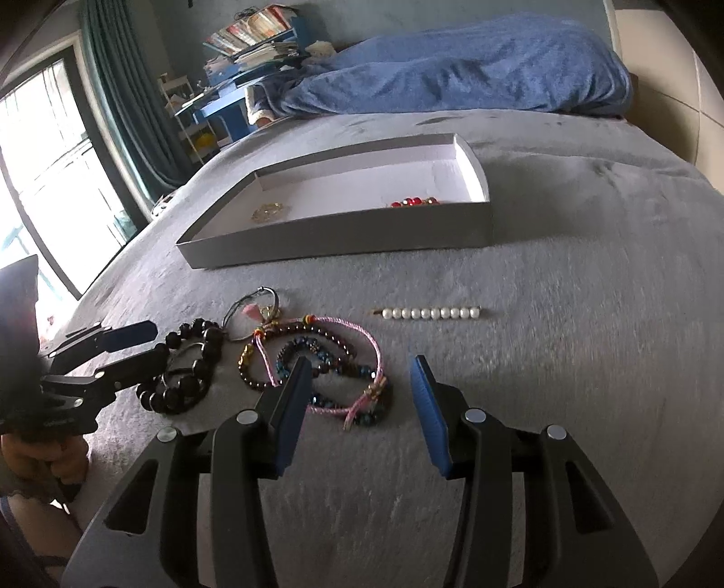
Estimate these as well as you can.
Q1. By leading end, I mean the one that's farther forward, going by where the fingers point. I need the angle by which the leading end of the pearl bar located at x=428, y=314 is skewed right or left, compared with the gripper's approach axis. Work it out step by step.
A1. Ends: left x=373, y=314; right x=482, y=313
Axis, right to left (right, down, forward): x=-0.95, y=0.02, z=0.32
Fingers: x=-0.01, y=-0.25, z=0.97
Result: 71 degrees left

